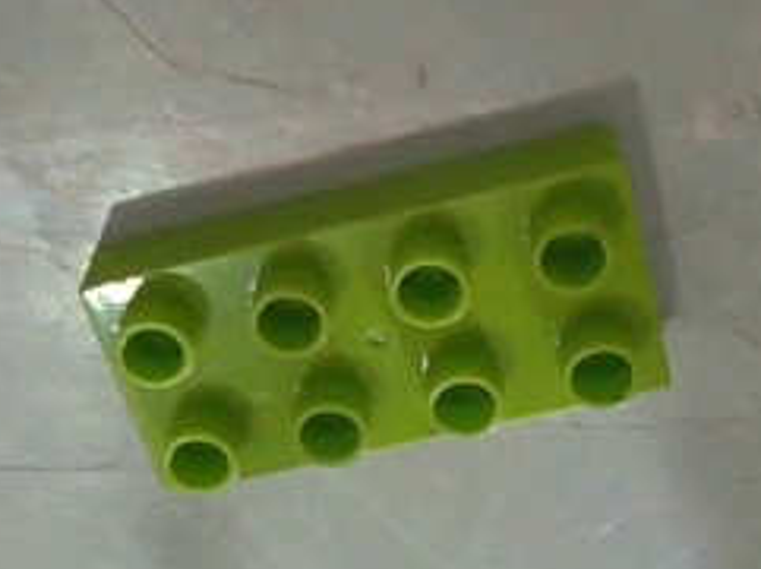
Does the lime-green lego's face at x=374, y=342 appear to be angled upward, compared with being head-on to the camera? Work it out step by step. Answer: Normal (right, down, forward): (0.00, 0.50, -0.87)
Result: nope
